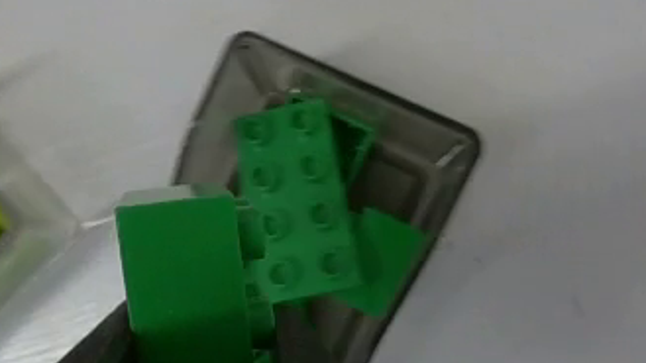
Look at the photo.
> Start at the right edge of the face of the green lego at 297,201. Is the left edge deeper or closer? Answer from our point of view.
Deeper
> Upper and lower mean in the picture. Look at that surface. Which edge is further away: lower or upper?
Upper
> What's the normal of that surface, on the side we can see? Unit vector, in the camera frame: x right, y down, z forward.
[-0.15, -0.25, -0.96]
